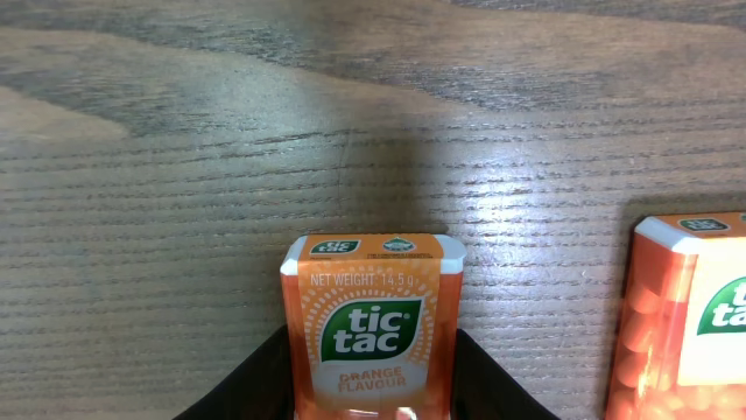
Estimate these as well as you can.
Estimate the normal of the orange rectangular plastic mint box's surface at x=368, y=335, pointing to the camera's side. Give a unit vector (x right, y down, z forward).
[0.02, 0.24, -0.97]
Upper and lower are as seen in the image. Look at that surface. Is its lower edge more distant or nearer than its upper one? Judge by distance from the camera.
more distant
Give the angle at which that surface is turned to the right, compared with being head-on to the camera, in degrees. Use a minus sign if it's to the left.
1
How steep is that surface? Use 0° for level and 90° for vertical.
2 degrees
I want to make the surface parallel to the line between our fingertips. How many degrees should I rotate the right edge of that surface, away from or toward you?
turn it 4 degrees toward me
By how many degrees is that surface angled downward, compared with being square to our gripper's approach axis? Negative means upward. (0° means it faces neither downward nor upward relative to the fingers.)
-12
